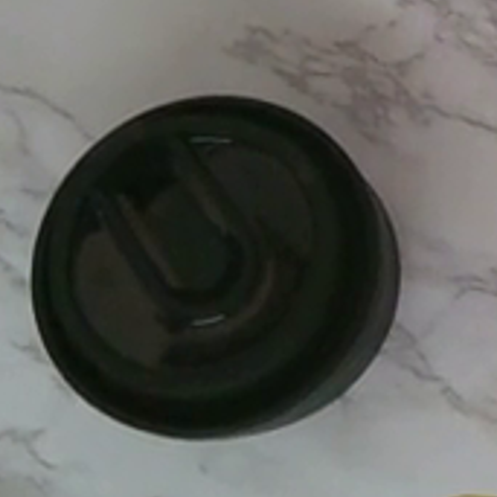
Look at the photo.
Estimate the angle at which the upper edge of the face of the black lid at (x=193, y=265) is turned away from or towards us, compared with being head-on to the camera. Away by 7 degrees
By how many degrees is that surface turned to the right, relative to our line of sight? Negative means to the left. -15
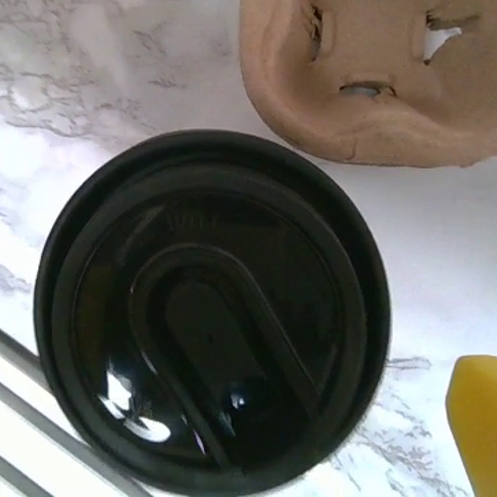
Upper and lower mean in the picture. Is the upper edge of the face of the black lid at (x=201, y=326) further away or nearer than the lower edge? Nearer
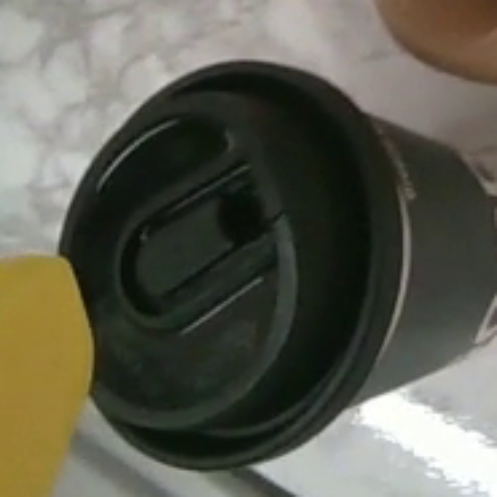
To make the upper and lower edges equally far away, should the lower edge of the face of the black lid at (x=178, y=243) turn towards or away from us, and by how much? Turn it away from us by 4 degrees
